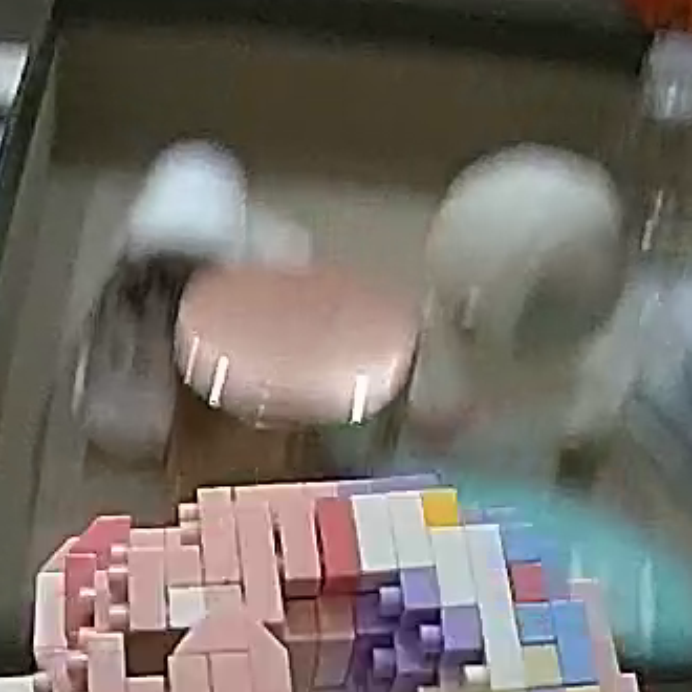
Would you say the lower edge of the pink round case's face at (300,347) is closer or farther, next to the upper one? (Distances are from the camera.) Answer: Closer
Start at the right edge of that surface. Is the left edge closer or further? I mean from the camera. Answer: Closer
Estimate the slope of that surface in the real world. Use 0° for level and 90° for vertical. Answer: 4 degrees
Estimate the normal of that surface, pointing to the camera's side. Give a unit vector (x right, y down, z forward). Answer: [0.14, -0.73, -0.67]
